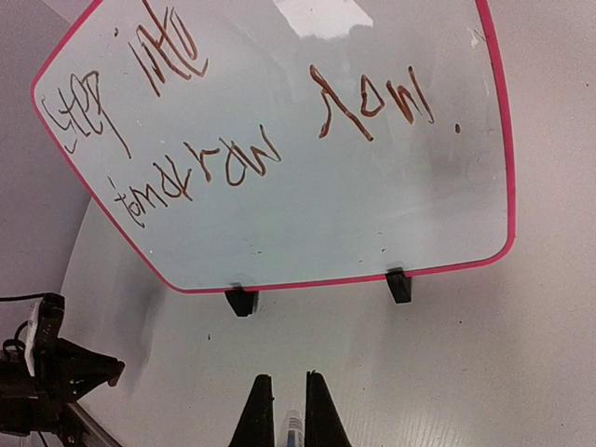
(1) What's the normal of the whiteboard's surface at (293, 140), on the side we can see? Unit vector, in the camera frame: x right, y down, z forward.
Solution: (-0.23, 0.68, -0.70)
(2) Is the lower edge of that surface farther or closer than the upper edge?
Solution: farther
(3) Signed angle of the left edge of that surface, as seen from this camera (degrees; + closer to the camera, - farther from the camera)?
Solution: -15
